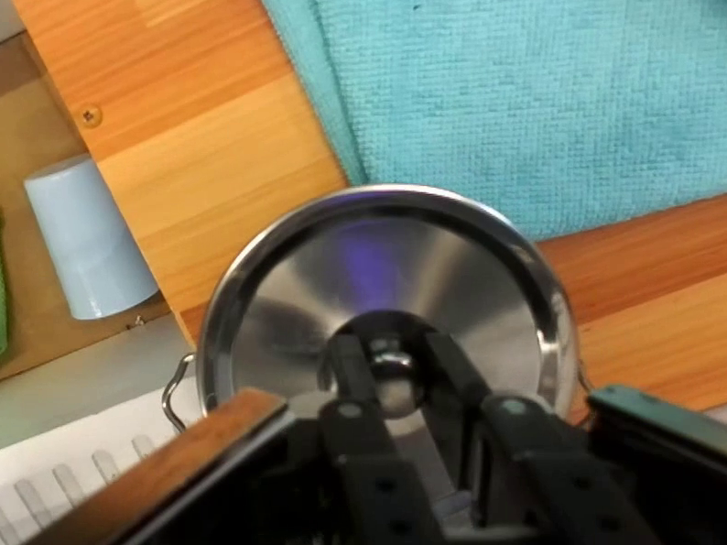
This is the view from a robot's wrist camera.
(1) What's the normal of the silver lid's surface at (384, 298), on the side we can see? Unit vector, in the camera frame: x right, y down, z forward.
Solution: x=0.08, y=0.17, z=-0.98
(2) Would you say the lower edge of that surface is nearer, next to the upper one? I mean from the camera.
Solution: No
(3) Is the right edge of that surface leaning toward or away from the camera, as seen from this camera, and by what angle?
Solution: 7 deg away
